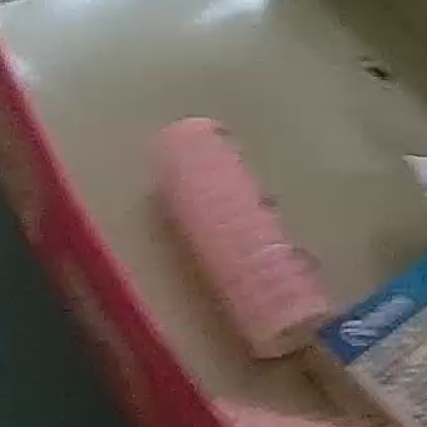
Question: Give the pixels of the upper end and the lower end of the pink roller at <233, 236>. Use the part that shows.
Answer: <171, 123> and <297, 348>

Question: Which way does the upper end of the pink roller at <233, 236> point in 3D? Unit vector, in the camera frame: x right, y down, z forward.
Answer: [-0.43, -0.78, 0.46]

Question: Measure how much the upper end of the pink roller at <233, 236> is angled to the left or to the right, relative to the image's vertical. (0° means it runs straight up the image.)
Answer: left by 29°

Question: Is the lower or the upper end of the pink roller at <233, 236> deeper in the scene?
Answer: upper

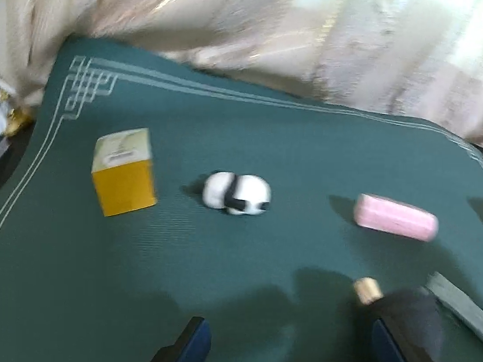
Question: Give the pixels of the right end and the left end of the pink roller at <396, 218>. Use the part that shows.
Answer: <437, 230> and <355, 207>

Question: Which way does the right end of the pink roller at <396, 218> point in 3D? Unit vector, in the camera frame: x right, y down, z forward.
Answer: [0.97, 0.20, -0.11]

